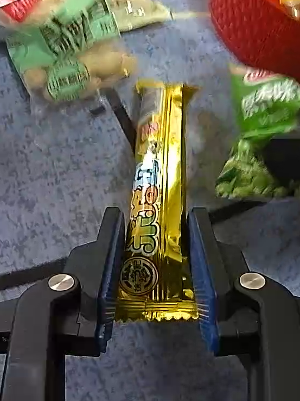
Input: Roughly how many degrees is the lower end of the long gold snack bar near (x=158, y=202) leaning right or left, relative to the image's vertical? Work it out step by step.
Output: Ends: lower (x=154, y=322); upper (x=161, y=81)
Result: 2° left
